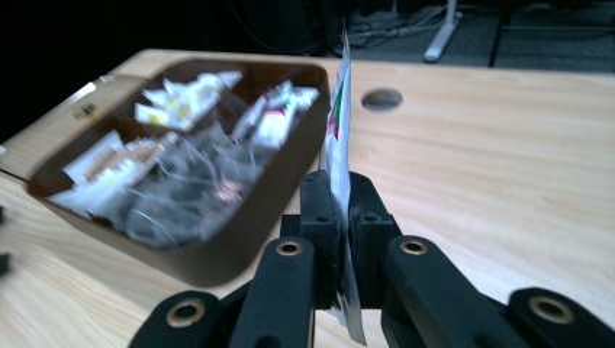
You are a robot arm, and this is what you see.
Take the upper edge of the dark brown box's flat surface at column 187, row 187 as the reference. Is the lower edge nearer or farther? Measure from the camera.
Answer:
Nearer
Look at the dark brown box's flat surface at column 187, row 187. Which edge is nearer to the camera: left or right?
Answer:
The right edge
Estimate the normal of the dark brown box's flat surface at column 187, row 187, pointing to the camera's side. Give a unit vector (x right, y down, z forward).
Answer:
(-0.19, -0.70, -0.68)
